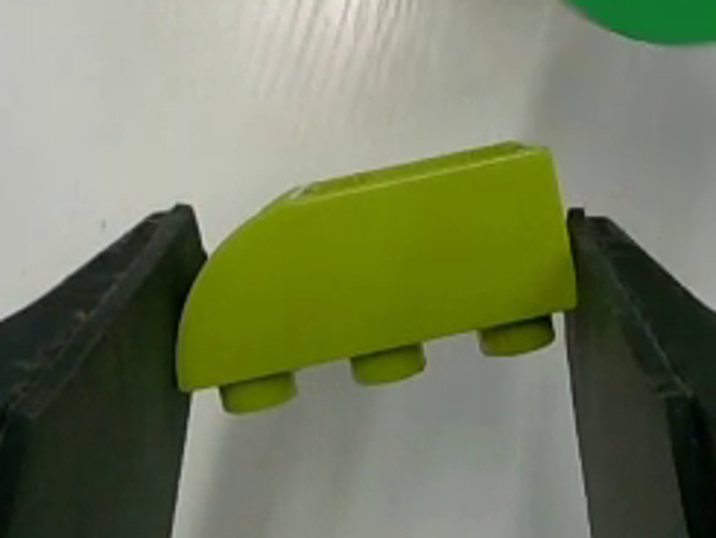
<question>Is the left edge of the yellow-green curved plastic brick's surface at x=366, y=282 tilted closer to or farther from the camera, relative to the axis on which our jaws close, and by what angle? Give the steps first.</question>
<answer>Normal (right, down, forward): [-0.02, 0.08, -1.00]
Line between the fingertips: [1.00, 0.00, -0.07]
Result: Closer by 3°.</answer>
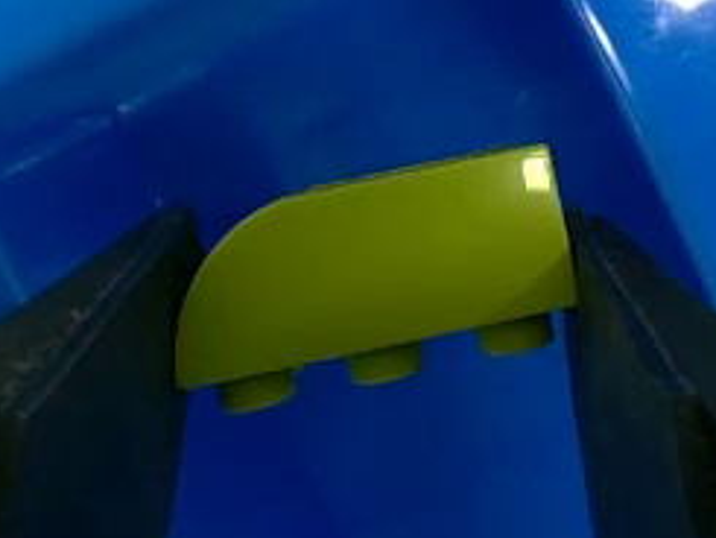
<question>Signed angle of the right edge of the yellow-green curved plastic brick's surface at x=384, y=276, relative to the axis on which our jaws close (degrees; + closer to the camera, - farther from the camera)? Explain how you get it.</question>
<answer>Normal (right, down, forward): [-0.09, -0.02, -1.00]
Line between the fingertips: [1.00, 0.00, -0.06]
Result: 2</answer>
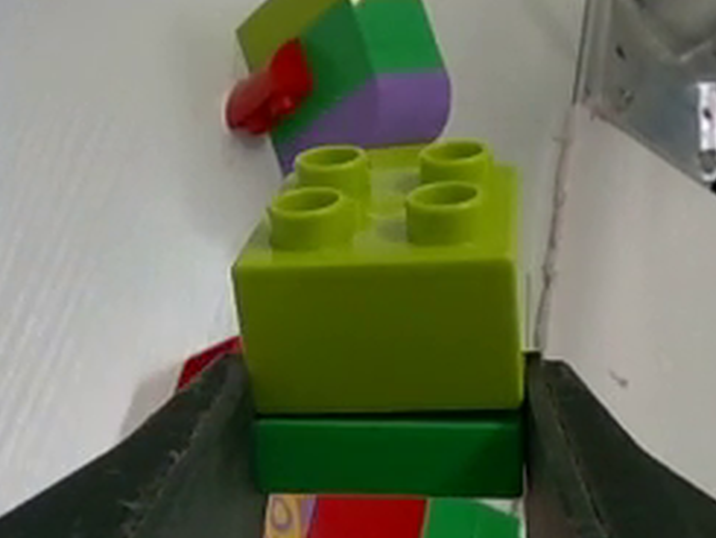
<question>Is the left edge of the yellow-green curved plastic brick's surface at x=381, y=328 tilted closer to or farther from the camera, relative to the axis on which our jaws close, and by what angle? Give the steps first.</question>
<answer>Normal (right, down, forward): [-0.15, 0.39, -0.91]
Line between the fingertips: [1.00, -0.01, -0.07]
Result: Farther by 5°.</answer>
